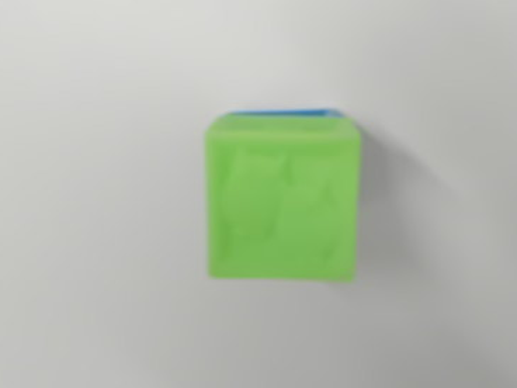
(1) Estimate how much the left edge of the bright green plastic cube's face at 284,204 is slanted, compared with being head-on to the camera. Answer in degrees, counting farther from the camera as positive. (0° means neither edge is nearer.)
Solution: 0
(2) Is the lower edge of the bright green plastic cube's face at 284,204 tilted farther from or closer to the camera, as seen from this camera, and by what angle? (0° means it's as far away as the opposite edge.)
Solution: 11° farther
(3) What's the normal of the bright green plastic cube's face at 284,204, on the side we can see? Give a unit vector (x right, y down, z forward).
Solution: (-0.04, 0.17, -0.99)
